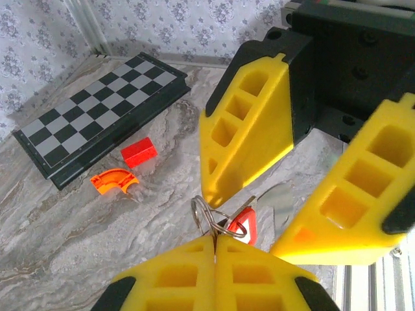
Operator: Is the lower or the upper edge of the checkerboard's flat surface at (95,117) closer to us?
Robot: lower
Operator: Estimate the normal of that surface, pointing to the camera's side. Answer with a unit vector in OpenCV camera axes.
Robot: (-0.13, -0.59, -0.80)
